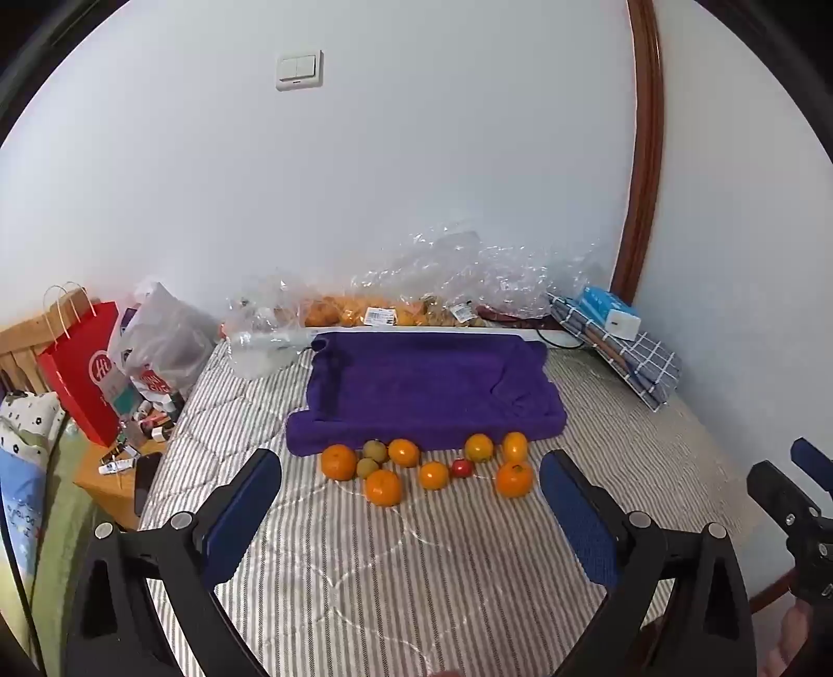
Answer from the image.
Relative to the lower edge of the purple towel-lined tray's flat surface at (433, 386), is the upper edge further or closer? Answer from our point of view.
further
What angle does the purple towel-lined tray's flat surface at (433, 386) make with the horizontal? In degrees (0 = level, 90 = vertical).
2 degrees
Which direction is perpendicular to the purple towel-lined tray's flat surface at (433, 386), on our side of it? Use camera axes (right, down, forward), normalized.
(0.04, -0.84, -0.55)
